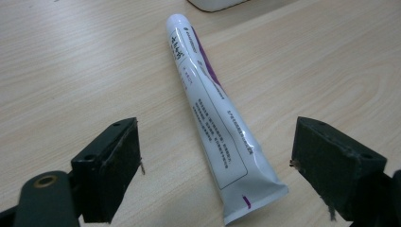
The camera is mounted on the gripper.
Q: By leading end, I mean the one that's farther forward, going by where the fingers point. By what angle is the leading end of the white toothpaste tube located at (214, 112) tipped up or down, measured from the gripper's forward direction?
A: 40 degrees up
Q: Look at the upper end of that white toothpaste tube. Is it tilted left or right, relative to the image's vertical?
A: left
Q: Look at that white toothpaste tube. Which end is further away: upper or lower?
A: the upper end
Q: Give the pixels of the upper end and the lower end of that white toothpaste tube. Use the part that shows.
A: (171, 15) and (258, 210)
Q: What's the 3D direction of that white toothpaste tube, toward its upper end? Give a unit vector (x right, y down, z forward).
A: [-0.32, -0.80, 0.51]
